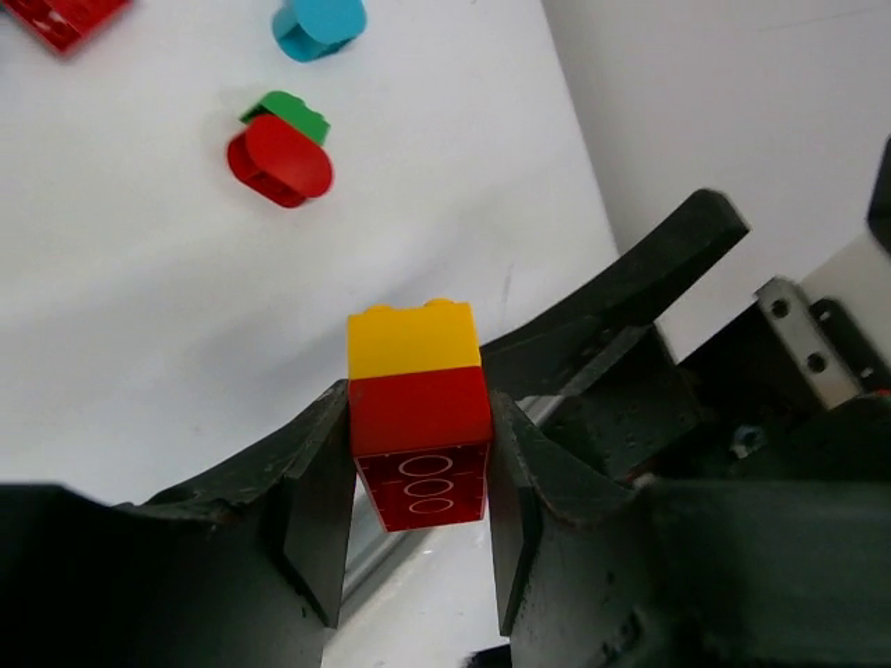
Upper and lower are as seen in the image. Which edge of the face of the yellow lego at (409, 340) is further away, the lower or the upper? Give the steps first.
Normal (right, down, forward): [-0.04, -0.53, -0.85]
Result: Upper.

